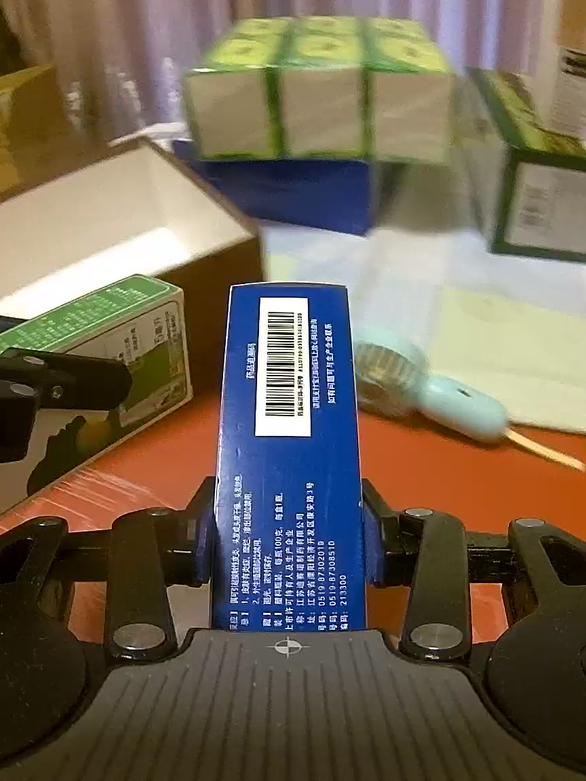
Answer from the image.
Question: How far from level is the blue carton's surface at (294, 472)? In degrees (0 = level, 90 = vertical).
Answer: 10°.

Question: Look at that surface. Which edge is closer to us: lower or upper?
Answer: The lower edge.

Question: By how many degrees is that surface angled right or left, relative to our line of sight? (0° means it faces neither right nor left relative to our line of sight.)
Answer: Right by 1°.

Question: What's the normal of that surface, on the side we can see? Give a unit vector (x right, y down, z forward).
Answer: x=0.01, y=-0.49, z=-0.87

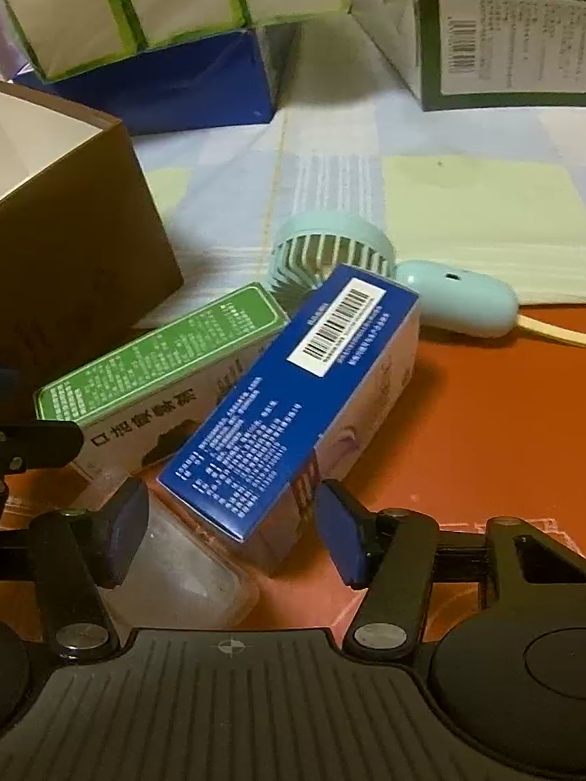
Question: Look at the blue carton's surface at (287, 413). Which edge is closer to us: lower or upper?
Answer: The lower edge.

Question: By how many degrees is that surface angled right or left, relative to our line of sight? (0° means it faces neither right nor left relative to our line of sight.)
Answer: Left by 7°.

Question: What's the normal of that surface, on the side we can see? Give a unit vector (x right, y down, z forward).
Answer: x=-0.10, y=-0.51, z=-0.85

